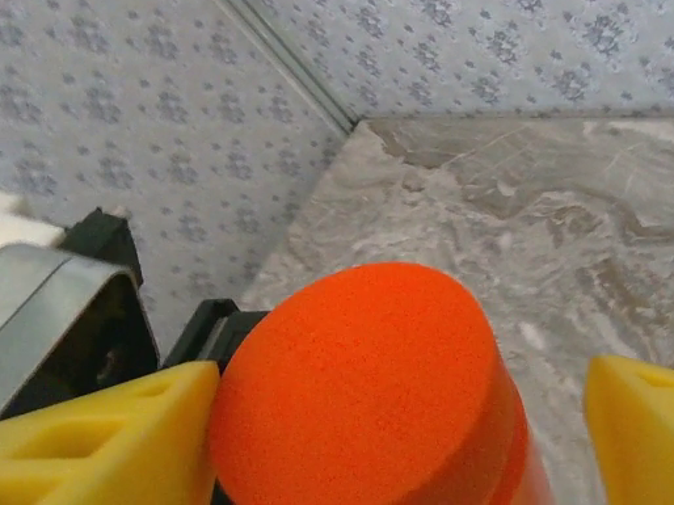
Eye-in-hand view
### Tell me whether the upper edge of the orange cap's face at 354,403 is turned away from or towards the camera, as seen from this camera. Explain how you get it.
Normal (right, down, forward): x=-0.36, y=-0.67, z=-0.65
Result: away from the camera

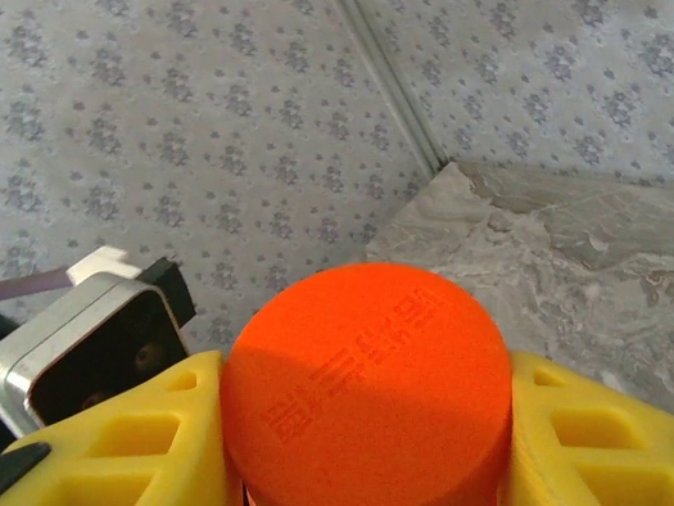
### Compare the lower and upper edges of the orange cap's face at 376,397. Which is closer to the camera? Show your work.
Normal (right, down, forward): x=-0.11, y=-0.68, z=-0.72
Result: the lower edge

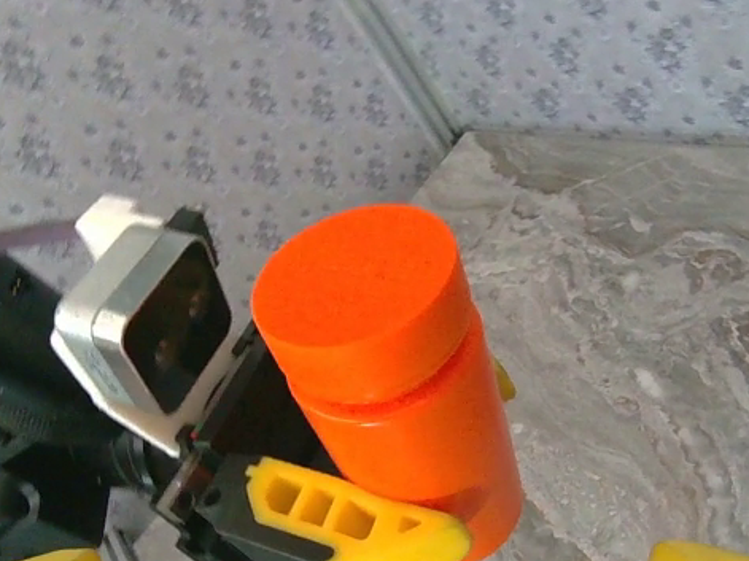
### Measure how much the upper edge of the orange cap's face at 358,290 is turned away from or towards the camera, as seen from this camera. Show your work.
Normal (right, down, forward): x=-0.27, y=-0.70, z=-0.66
Result: away from the camera by 46°

